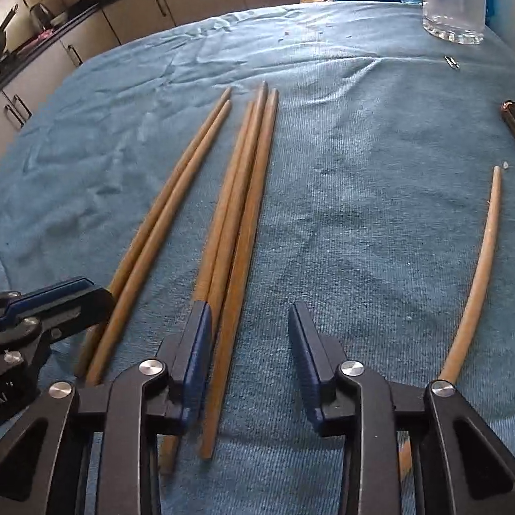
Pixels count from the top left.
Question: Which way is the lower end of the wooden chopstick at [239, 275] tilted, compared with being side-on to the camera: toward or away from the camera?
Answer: toward the camera

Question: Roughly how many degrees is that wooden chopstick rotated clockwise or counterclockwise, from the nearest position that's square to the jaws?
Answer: clockwise by 13°

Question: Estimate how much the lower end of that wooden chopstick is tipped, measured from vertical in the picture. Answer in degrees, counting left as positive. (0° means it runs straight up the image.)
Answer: 11

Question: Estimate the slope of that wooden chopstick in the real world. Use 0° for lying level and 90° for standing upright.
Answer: 1°

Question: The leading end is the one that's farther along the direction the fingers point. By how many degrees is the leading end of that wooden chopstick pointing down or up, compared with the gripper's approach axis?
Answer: up by 45°

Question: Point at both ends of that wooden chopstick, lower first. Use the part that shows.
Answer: [203, 458] and [274, 90]

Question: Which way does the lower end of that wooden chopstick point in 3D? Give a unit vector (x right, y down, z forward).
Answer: (-0.15, 0.89, -0.42)

